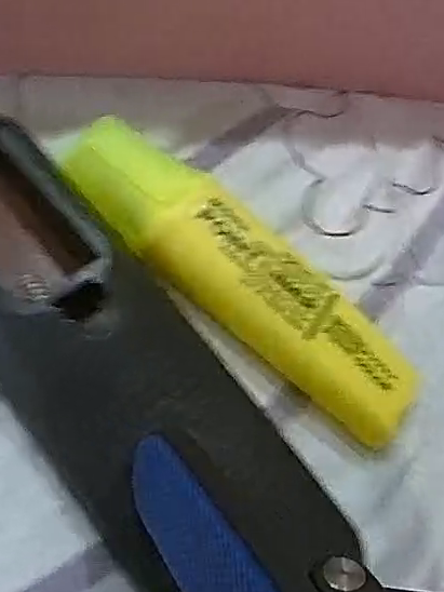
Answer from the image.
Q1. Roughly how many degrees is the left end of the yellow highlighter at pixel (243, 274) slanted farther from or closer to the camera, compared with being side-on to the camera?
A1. 1° farther from the camera

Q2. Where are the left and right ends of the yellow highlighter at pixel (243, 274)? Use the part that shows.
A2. (67, 133) and (404, 428)

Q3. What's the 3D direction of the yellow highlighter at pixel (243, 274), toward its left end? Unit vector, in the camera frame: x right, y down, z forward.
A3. [-0.77, -0.64, 0.03]

